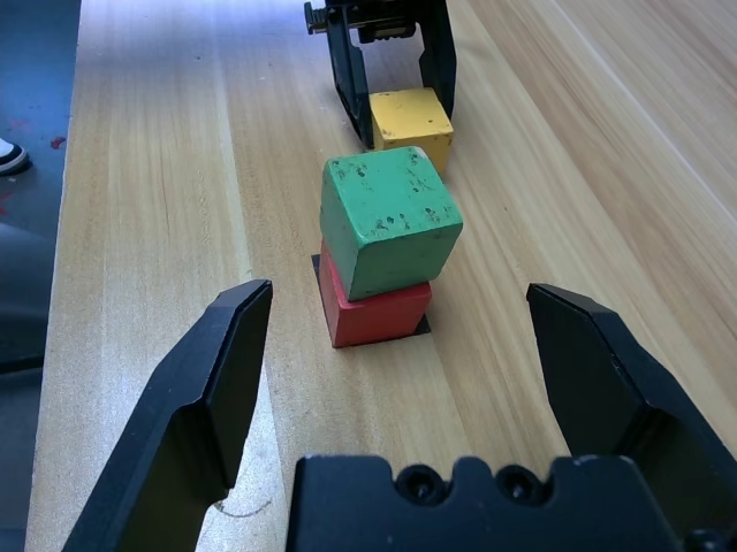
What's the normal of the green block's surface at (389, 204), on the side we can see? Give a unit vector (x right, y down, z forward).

[0.13, -0.54, -0.83]

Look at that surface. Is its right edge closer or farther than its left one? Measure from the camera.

farther

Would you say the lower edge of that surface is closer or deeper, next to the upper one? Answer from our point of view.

closer

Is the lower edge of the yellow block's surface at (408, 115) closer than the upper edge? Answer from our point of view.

yes

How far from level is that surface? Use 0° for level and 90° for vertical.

2 deg

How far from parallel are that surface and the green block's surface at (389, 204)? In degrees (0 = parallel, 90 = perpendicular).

3 deg

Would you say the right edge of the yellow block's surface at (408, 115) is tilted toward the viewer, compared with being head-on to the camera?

no

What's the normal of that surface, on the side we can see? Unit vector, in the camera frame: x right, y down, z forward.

[0.12, -0.49, -0.86]

